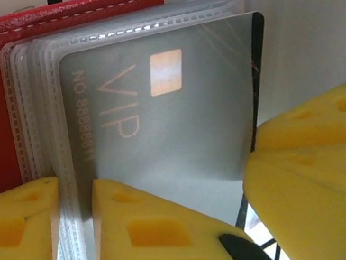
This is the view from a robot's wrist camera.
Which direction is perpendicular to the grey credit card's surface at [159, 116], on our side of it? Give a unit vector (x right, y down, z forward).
[0.54, 0.42, -0.73]

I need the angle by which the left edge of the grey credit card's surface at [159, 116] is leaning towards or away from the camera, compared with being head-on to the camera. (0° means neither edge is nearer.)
towards the camera by 34 degrees

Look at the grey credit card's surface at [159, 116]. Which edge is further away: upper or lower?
the lower edge

